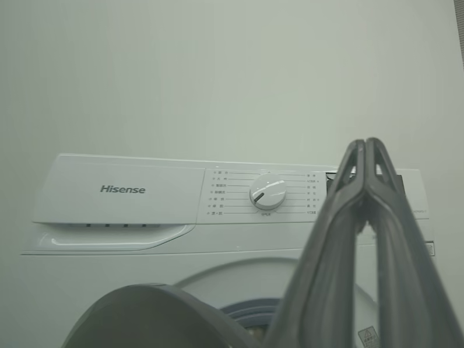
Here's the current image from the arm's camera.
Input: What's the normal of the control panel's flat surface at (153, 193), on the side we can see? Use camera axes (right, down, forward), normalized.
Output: [0.00, -0.25, -0.97]
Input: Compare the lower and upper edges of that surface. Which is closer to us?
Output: Lower
